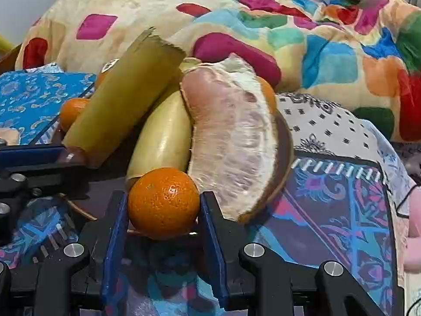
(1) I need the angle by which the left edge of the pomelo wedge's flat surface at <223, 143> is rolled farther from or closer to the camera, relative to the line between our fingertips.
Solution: Farther from the camera by 32°.
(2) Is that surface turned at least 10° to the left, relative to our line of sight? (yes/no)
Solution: Yes.
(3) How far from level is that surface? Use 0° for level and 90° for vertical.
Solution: 31°.
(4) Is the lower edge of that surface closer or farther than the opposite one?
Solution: Closer.
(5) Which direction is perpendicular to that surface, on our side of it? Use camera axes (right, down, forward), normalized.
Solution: (-0.39, -0.40, -0.83)
